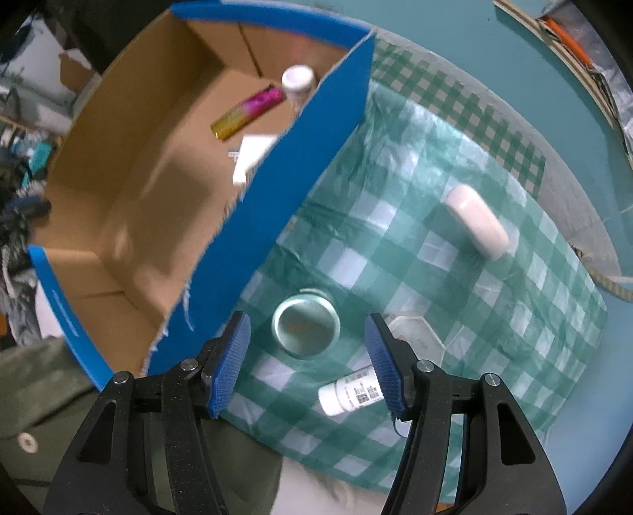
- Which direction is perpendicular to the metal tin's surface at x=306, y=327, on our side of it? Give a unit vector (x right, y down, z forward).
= x=-0.09, y=-0.05, z=-0.99
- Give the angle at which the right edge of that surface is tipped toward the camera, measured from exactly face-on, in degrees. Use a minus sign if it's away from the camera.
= 7
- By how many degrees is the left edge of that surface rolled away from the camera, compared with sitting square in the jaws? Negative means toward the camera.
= 8
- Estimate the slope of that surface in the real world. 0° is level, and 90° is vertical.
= 2°.
